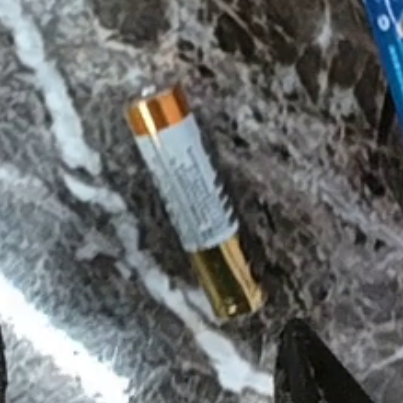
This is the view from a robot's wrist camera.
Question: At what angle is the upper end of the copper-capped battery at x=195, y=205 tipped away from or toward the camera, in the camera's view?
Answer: 20° toward the camera

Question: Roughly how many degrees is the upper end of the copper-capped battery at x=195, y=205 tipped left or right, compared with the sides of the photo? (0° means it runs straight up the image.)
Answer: 23° left

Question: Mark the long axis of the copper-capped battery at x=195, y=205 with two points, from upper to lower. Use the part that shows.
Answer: x=149, y=94 and x=241, y=315

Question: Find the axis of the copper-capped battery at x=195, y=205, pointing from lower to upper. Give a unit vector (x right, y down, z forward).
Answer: [-0.36, -0.87, -0.33]

